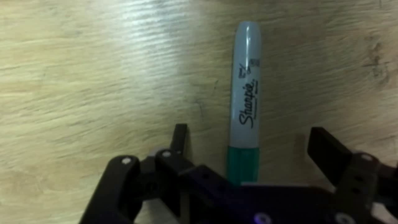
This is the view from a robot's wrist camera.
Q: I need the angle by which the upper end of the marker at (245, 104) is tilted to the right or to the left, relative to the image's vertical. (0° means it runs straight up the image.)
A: to the right by 2°
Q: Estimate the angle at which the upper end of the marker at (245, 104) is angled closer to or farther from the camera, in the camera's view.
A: closer to the camera by 2°
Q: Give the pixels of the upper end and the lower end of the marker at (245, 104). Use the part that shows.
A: (249, 21) and (242, 185)
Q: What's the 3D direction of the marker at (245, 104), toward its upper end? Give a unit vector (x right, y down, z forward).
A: (0.03, -1.00, -0.07)
